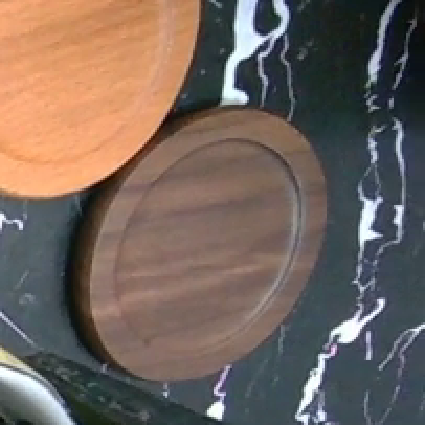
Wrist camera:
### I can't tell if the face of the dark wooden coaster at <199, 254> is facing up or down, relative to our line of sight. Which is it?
down

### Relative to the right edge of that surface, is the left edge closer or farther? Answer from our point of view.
closer

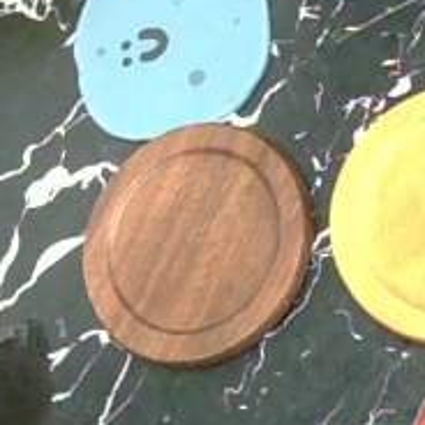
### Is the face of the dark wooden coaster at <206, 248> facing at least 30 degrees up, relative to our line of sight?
no

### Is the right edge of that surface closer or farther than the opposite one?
closer

